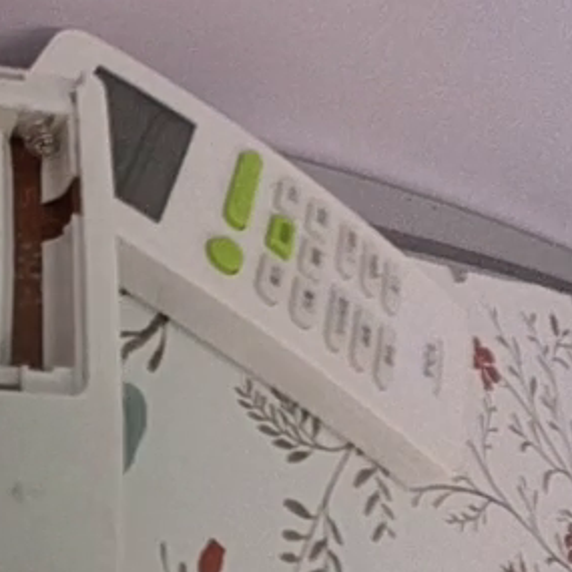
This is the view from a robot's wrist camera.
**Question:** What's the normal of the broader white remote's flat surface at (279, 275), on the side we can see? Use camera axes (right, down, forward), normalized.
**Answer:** x=0.63, y=-0.41, z=-0.66

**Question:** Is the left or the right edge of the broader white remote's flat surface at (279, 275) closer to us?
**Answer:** Left

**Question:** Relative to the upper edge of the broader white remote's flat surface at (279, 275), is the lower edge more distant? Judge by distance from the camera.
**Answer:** No

